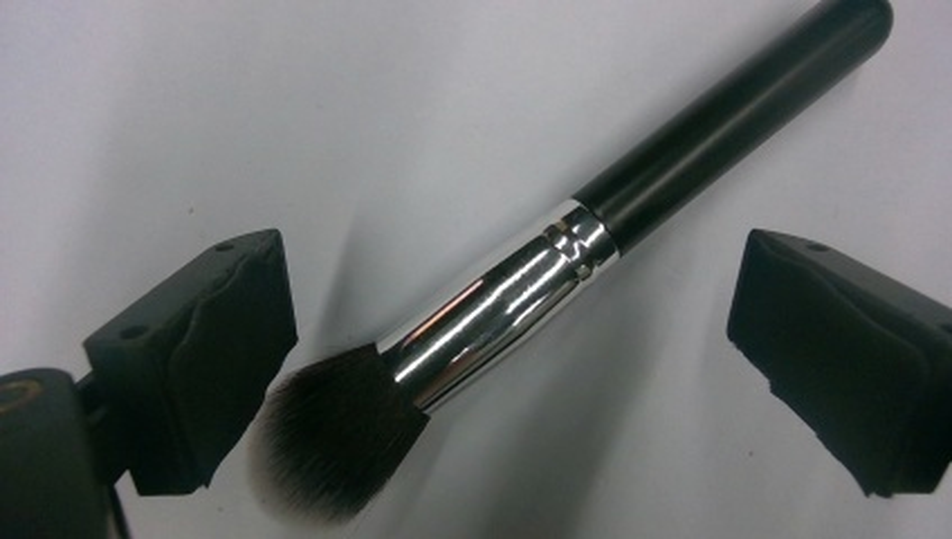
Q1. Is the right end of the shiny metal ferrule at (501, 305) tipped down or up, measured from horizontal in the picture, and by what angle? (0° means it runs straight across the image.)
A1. 39° up

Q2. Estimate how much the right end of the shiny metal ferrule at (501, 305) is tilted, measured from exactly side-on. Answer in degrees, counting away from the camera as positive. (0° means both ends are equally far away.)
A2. 3

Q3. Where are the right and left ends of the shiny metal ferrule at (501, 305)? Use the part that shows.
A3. (601, 223) and (400, 386)

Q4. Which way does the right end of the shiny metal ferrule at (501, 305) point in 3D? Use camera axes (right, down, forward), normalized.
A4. (0.78, -0.63, 0.05)

